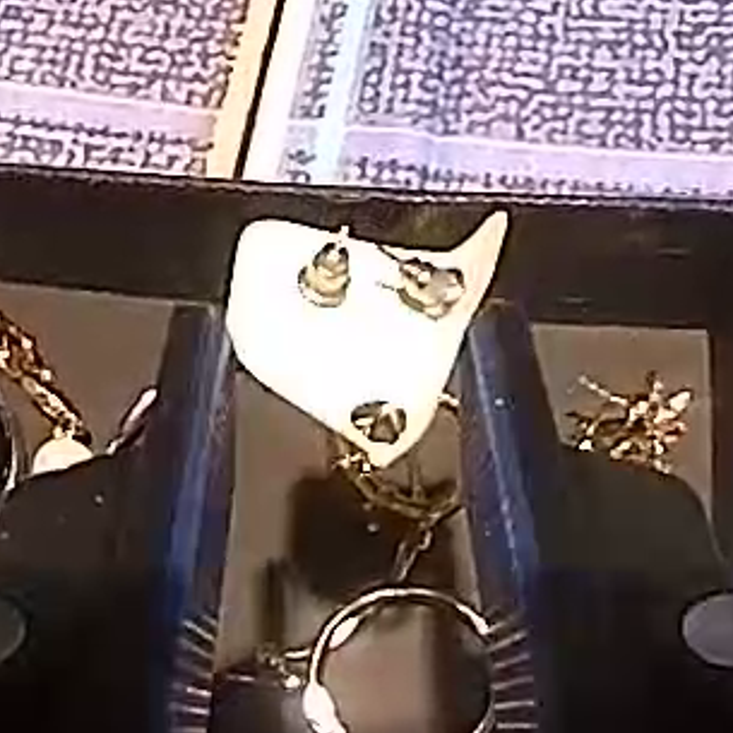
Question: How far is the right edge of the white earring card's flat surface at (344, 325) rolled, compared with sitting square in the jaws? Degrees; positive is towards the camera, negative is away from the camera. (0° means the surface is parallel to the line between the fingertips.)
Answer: 0

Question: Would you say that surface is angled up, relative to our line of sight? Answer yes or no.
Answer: Yes.

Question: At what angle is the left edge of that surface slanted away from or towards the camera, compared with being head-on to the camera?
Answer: Towards the camera by 1°.

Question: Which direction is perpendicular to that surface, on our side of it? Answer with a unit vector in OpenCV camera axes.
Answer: (0.03, -0.30, -0.95)

